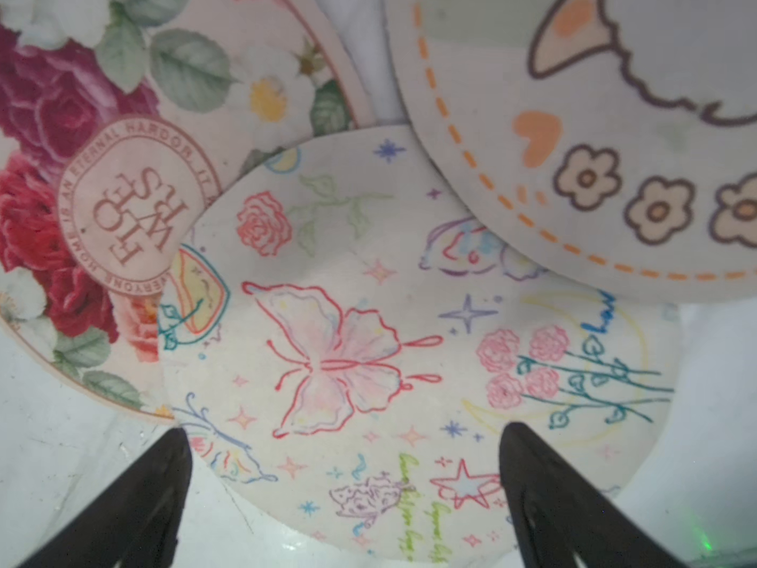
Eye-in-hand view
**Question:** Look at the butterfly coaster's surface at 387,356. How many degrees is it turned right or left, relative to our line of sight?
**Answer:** Left by 3 degrees

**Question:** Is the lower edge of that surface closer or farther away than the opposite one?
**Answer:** Farther away

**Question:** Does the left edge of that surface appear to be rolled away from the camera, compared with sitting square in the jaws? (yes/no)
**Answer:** Yes

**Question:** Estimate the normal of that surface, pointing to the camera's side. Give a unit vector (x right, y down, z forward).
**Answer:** [-0.06, 0.41, -0.91]

